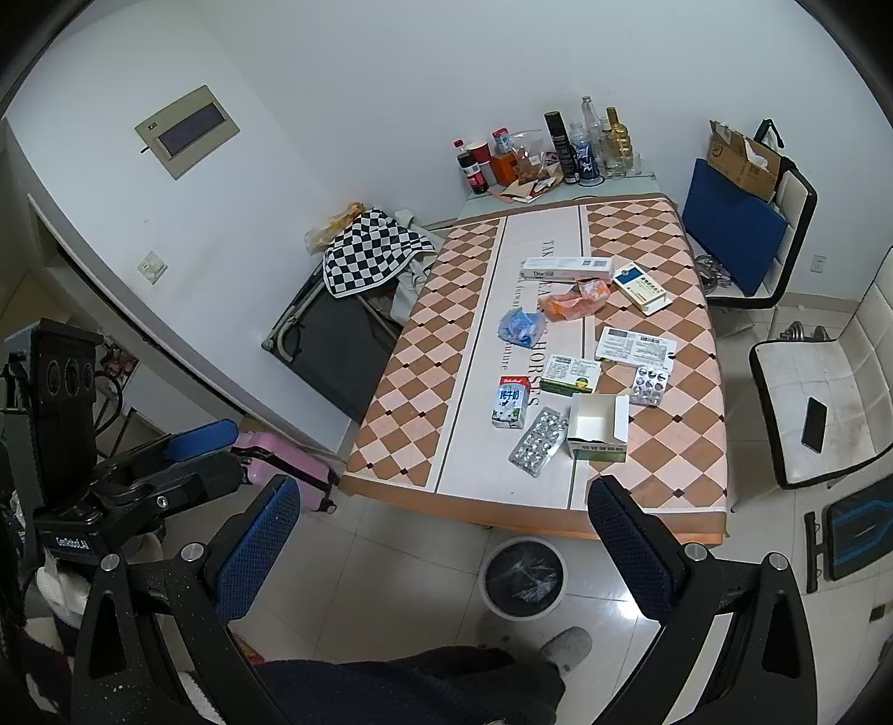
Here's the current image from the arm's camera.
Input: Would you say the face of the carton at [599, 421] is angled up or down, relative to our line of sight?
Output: Up.
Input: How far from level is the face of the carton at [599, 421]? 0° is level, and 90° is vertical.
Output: 4 degrees.
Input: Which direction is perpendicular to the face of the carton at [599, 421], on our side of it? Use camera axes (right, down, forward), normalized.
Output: (-0.45, -0.52, -0.73)
